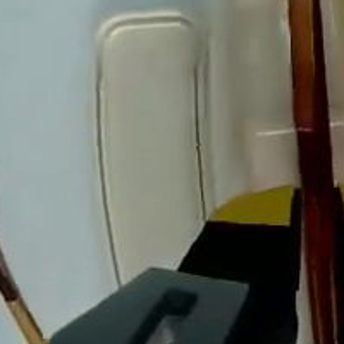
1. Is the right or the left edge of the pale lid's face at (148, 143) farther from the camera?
the left edge
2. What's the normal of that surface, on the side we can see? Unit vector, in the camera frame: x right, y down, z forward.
(-0.38, 0.16, -0.91)
